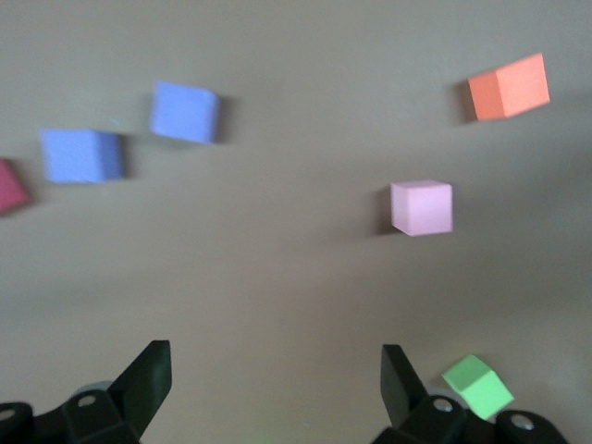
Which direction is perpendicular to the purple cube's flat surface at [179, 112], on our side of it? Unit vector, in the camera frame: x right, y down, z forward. (0.11, 0.19, -0.98)
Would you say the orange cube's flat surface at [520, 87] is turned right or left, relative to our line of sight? right
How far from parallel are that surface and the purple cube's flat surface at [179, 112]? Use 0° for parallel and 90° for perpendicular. 3°
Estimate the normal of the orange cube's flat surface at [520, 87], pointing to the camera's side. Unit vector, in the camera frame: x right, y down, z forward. (0.12, 0.24, -0.96)
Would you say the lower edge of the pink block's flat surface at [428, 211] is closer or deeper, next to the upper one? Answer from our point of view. deeper
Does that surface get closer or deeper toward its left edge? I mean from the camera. closer
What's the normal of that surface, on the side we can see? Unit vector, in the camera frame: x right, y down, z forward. (0.08, 0.26, -0.96)
